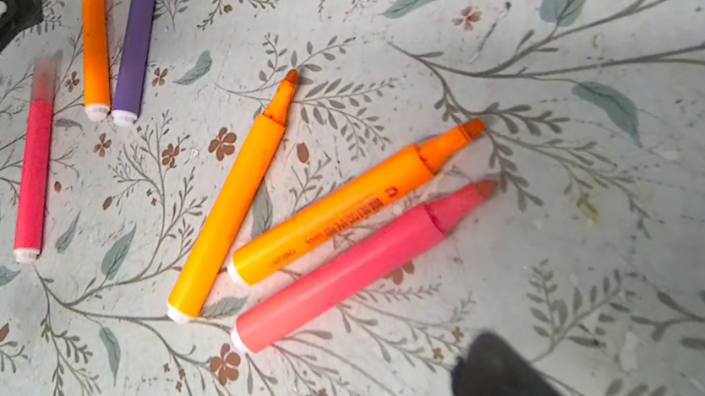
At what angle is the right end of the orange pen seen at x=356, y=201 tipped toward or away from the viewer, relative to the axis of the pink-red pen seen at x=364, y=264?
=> 0 deg
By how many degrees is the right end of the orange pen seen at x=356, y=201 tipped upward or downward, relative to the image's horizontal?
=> 31 deg up
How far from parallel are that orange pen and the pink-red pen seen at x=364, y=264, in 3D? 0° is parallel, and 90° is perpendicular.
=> 2 deg
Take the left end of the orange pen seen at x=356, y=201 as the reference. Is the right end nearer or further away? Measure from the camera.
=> nearer
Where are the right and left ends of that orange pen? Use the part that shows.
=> x=483, y=124 and x=231, y=275
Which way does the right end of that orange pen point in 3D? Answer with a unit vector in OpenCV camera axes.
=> [0.84, -0.49, -0.25]
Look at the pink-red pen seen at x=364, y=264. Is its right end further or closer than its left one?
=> closer
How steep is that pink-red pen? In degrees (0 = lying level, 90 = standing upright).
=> 1 deg
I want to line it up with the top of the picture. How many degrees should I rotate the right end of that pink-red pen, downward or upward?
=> turn it 32 deg down
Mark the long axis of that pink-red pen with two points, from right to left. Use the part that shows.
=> x=496, y=182 and x=234, y=345
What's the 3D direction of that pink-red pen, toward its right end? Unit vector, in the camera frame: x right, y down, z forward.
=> [0.82, -0.52, -0.24]
